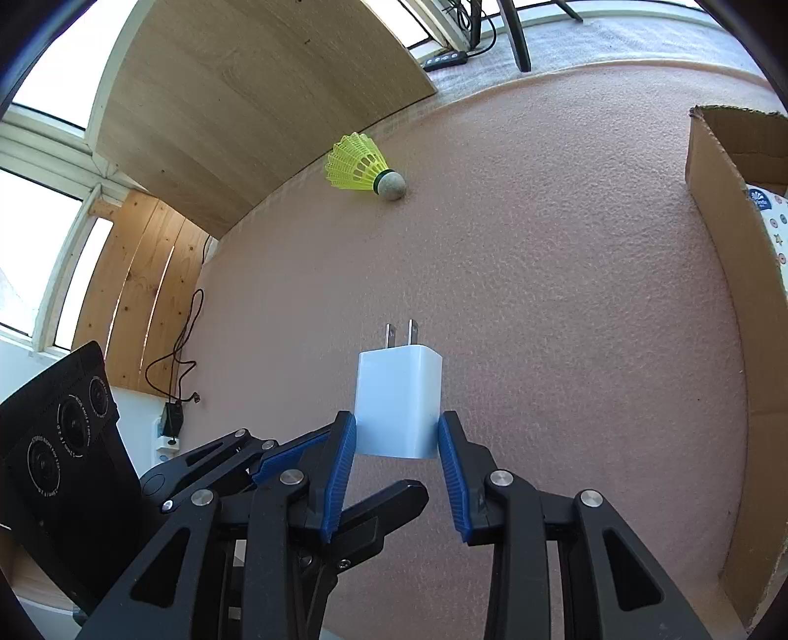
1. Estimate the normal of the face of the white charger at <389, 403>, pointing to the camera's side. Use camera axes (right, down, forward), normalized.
(-0.47, -0.38, -0.80)
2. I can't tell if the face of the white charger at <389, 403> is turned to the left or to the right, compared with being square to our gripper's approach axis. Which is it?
to the left
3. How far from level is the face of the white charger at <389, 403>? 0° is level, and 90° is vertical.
8°
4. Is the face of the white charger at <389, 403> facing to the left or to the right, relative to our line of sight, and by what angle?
to the left by 29°
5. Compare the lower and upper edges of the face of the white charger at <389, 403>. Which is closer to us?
the lower edge
